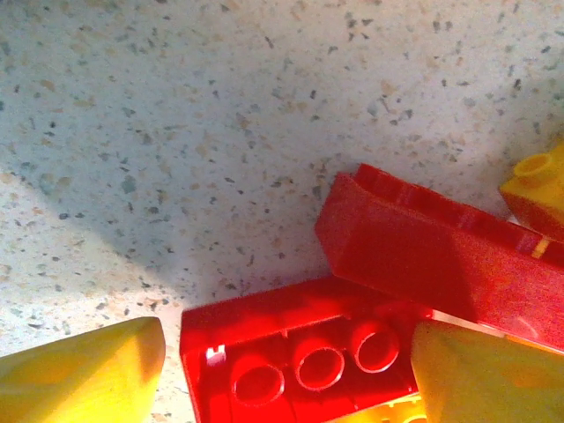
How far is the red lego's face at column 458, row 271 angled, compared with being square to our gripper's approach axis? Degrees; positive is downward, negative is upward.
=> -13
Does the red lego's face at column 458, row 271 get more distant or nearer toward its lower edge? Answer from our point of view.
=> more distant
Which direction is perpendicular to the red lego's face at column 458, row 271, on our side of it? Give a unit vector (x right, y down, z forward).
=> (0.04, 0.25, -0.97)
